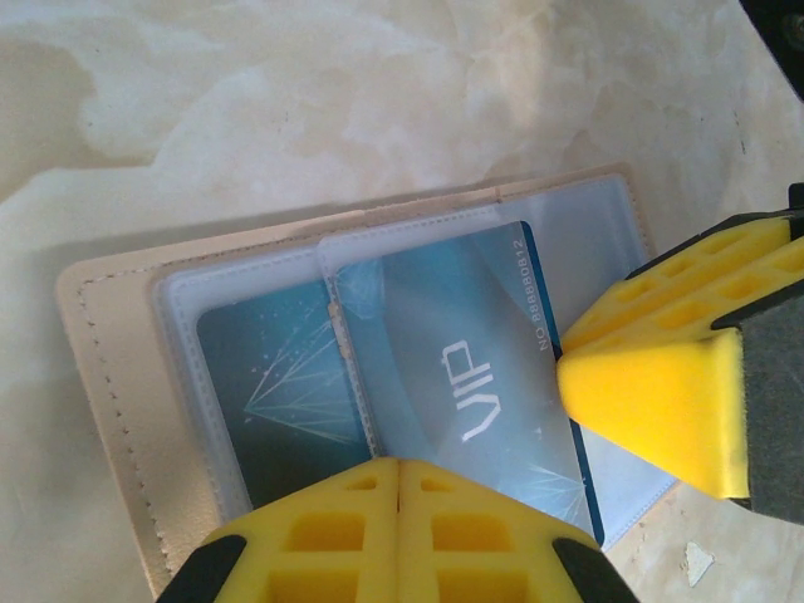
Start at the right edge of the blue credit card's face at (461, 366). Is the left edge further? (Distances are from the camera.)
No.
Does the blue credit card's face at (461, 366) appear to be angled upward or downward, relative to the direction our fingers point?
Up.
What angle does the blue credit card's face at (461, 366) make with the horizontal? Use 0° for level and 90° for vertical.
1 deg.
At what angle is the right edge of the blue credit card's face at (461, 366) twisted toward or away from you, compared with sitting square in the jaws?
Away by 30 deg.
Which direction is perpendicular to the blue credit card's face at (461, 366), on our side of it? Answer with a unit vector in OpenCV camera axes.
[0.51, -0.13, -0.85]
